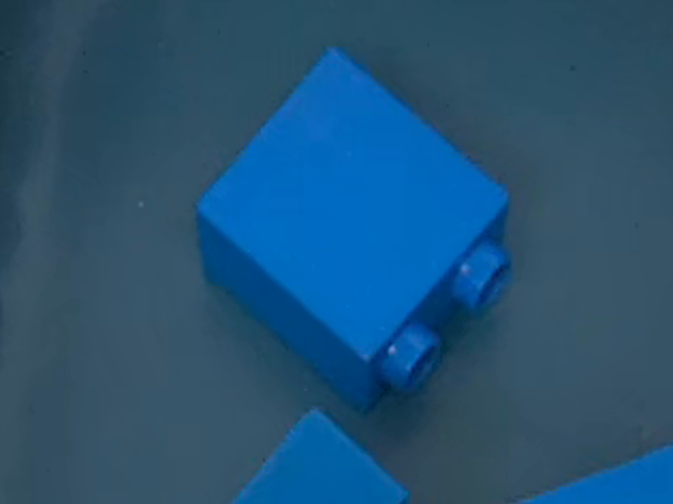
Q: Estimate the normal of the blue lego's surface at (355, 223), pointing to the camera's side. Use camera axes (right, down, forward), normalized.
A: (-0.03, -0.53, -0.85)
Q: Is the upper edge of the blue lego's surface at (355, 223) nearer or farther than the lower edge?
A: farther
